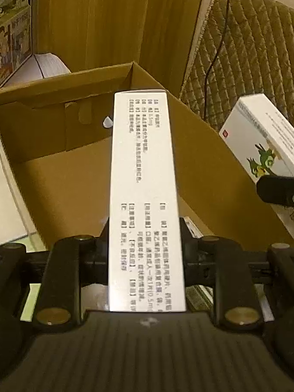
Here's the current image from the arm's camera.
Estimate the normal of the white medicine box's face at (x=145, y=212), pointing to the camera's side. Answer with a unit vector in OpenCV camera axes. (0.02, -0.47, -0.88)
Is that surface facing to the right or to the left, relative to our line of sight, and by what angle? 1 deg to the right
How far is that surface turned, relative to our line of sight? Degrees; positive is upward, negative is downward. 25
